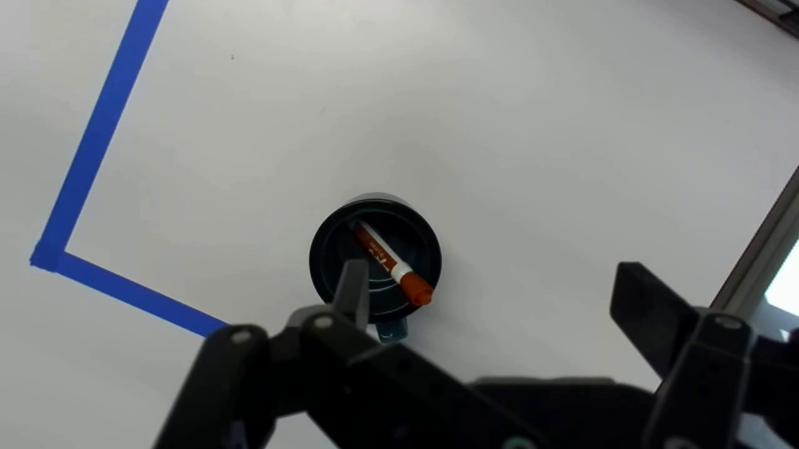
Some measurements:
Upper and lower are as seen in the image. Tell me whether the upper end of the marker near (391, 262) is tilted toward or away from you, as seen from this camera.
away
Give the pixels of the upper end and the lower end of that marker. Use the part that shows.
(354, 222) and (429, 303)
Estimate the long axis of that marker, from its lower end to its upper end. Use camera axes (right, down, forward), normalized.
[-0.57, -0.55, 0.60]
